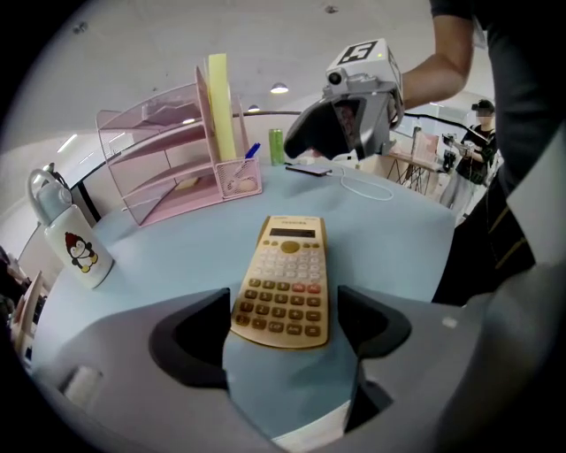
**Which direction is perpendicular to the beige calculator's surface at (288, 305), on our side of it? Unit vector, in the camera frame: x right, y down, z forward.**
x=-0.07, y=-0.79, z=-0.61

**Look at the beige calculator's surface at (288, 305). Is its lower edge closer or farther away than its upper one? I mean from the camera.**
closer

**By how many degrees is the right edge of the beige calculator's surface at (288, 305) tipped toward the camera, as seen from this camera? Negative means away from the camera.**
2

